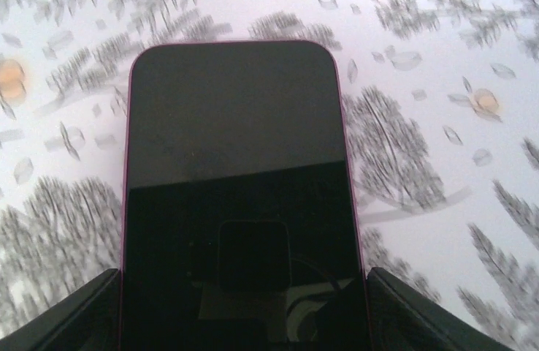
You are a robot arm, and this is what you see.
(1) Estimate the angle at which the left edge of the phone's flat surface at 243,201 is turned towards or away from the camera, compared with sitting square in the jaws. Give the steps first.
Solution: Normal (right, down, forward): x=0.09, y=-0.24, z=-0.97
Line between the fingertips: x=1.00, y=-0.01, z=0.05
Result: 3 degrees towards
